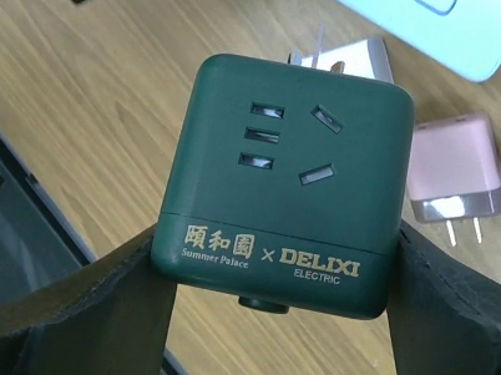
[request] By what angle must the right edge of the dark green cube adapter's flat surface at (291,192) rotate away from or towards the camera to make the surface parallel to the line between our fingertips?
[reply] turn it 1° towards the camera
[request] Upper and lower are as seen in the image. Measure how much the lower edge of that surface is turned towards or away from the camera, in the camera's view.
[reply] 6° towards the camera
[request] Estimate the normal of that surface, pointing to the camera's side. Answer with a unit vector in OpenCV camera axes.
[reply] [-0.09, -0.11, -0.99]
